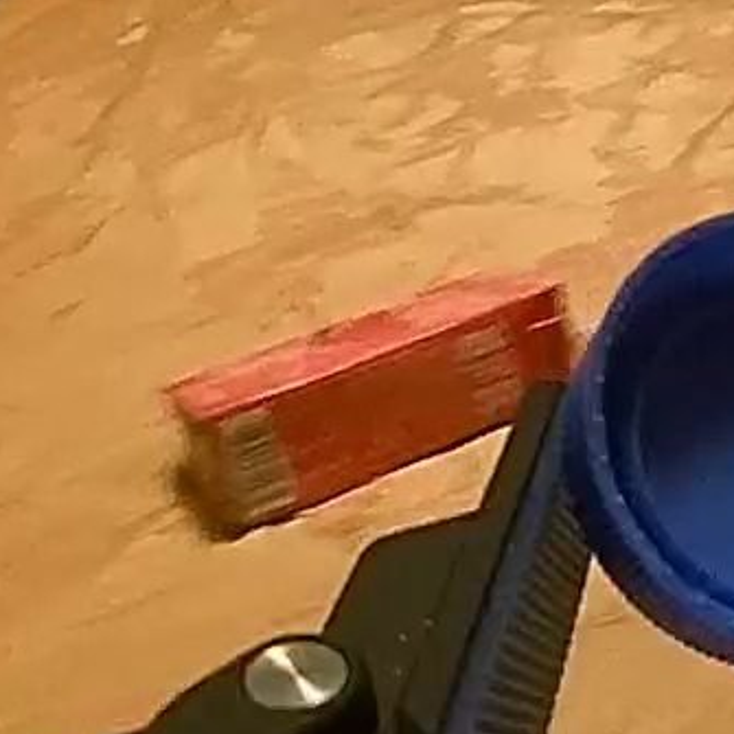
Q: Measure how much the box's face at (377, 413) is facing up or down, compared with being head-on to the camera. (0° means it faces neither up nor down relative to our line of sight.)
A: 10° down.
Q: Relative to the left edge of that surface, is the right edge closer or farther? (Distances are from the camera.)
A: Farther.
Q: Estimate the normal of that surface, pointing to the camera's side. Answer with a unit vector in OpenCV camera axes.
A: [0.31, 0.14, -0.94]
